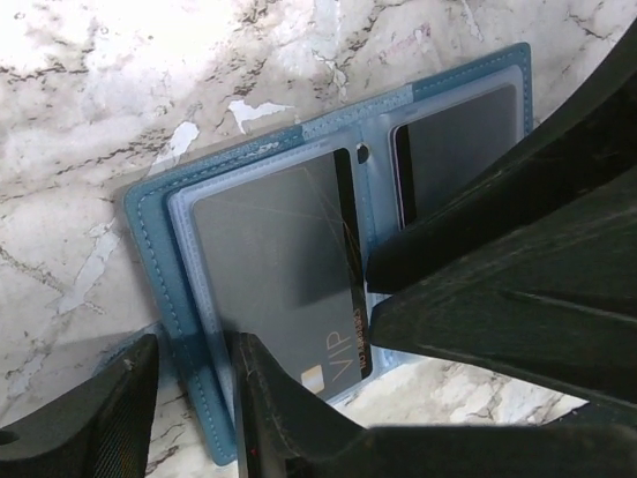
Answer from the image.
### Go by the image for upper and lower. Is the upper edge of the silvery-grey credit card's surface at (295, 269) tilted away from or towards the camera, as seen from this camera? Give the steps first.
Normal (right, down, forward): x=0.56, y=0.18, z=-0.81
Result: towards the camera

